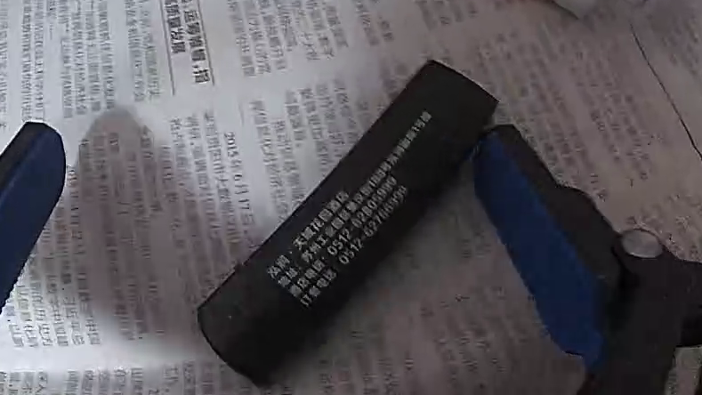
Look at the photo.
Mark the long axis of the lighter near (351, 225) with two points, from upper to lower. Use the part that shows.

(466, 77) and (223, 361)

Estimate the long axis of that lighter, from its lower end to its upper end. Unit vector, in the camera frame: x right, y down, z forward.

[0.62, -0.76, 0.19]

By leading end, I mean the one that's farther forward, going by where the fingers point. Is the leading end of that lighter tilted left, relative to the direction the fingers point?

No.

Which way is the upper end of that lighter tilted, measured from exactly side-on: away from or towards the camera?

Away.

